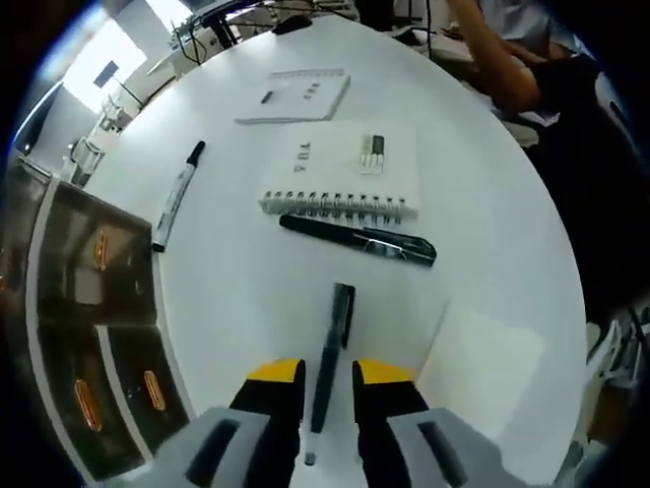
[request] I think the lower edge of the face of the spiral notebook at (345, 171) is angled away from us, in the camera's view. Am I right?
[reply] nope
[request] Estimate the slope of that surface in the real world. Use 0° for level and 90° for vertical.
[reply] 1 degree
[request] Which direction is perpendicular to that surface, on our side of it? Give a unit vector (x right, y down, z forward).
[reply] (-0.18, -0.28, -0.94)
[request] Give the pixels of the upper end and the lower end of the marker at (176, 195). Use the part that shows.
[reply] (204, 142) and (156, 251)
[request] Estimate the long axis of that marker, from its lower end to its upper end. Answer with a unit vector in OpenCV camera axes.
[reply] (0.26, -0.94, 0.22)
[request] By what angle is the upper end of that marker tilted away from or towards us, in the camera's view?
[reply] 13 degrees away from us
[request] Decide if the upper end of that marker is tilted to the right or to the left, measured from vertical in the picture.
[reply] to the right
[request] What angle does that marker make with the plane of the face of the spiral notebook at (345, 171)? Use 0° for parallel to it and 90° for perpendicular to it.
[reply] 1 degree
